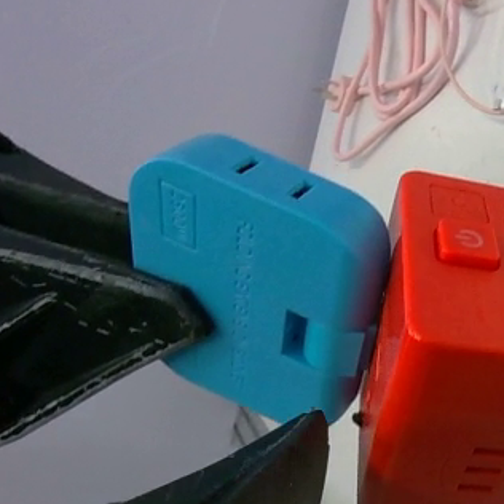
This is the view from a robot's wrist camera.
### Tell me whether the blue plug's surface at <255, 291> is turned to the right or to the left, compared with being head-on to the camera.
to the left

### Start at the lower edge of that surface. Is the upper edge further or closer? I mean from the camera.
closer

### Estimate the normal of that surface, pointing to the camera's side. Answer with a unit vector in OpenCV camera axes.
x=-0.53, y=0.42, z=-0.74

